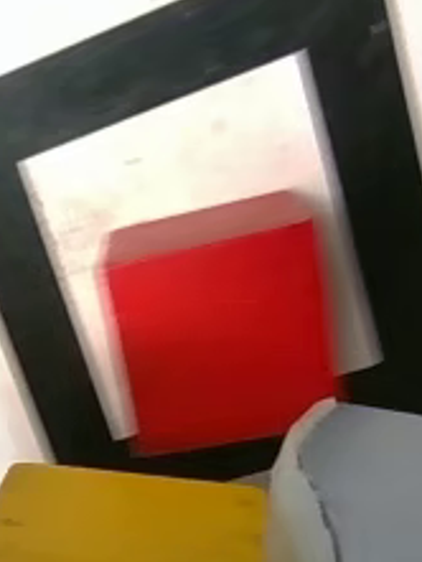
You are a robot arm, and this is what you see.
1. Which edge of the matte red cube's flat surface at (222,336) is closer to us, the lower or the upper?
Upper
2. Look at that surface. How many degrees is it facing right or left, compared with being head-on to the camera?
2° right
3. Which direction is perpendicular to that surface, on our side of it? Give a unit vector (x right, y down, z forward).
x=0.02, y=0.26, z=-0.97
